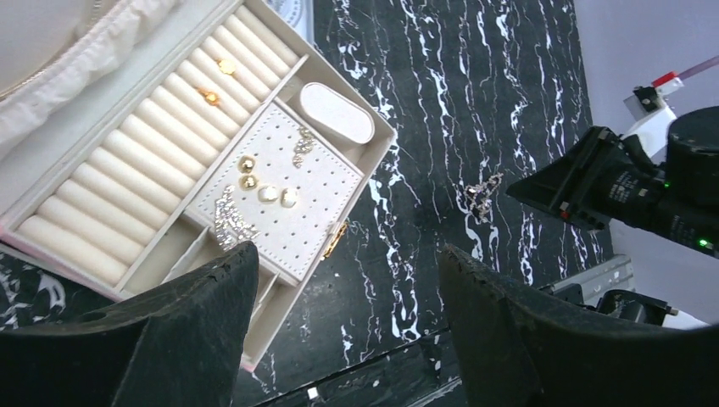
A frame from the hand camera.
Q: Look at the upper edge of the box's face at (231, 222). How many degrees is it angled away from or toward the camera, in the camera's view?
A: 6° away
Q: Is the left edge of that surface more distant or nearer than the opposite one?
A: Nearer
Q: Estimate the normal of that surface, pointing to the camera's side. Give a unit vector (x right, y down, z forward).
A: x=0.47, y=-0.15, z=-0.87
